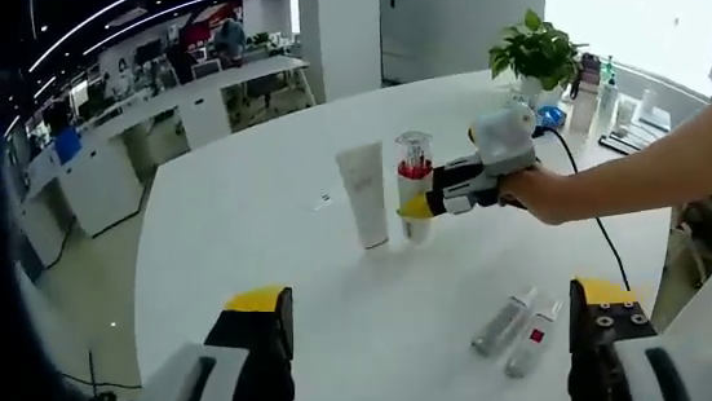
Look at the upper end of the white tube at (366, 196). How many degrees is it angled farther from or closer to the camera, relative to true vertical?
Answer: farther from the camera by 3 deg
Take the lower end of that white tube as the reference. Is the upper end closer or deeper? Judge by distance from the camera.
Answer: closer
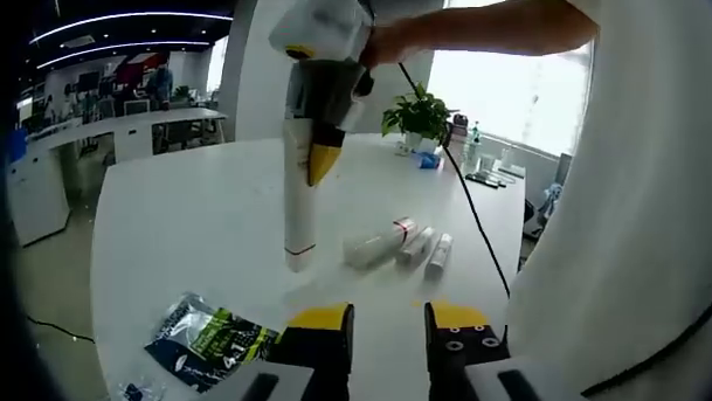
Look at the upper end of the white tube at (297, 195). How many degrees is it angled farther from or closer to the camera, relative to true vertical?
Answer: closer to the camera by 1 deg
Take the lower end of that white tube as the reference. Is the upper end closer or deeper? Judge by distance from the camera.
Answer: closer
